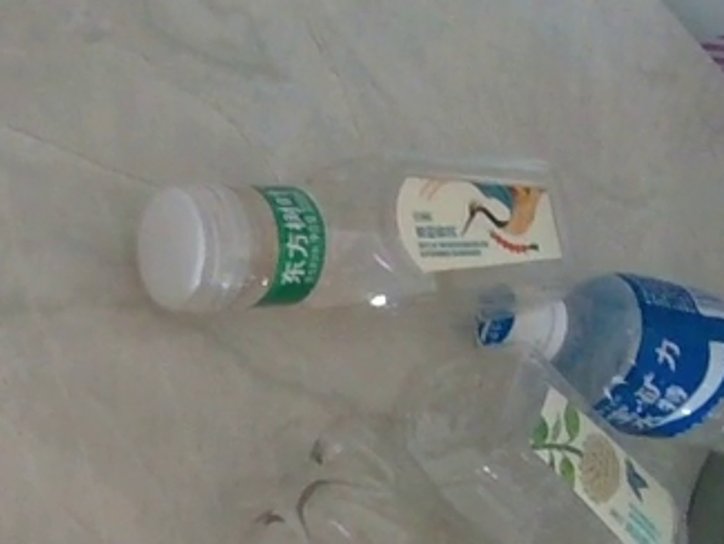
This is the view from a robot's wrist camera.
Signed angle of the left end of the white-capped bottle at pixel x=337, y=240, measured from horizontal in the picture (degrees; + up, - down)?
-6
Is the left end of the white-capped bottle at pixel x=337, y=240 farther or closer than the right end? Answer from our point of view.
Closer
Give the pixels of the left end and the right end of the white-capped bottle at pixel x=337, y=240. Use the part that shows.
x=138, y=262 and x=560, y=216
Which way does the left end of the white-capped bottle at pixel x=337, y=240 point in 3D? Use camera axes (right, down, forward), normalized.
x=-0.80, y=0.10, z=-0.59
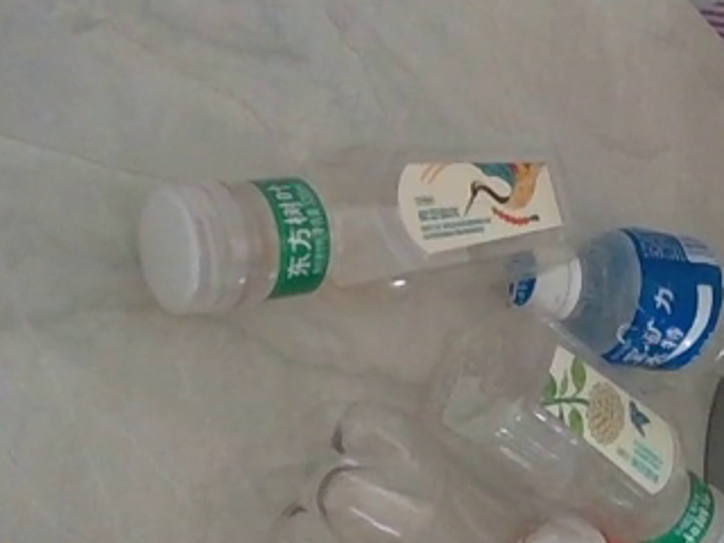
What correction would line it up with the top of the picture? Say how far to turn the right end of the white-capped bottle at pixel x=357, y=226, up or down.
Turn it down by 9°
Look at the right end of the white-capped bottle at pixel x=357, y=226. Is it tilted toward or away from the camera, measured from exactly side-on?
Away
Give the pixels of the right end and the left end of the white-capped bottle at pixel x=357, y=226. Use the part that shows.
x=560, y=195 and x=141, y=260
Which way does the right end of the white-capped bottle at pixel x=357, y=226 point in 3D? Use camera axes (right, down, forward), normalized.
x=0.88, y=-0.17, z=0.45
